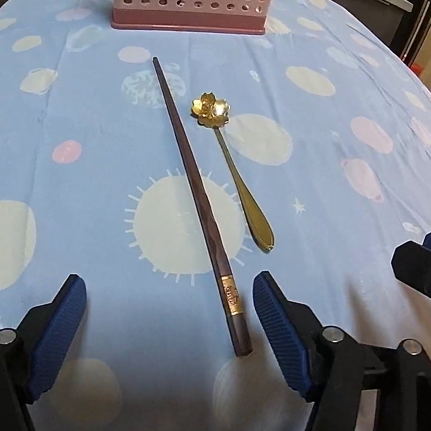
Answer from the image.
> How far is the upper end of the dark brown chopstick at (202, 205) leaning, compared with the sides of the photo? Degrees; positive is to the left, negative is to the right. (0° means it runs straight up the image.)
17
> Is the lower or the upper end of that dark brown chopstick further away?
upper
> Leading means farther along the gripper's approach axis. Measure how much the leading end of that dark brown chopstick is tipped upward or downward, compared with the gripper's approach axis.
up by 41°
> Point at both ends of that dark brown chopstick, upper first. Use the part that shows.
(153, 57) and (245, 355)
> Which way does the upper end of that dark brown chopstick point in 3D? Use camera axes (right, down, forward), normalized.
x=-0.28, y=-0.85, z=0.45
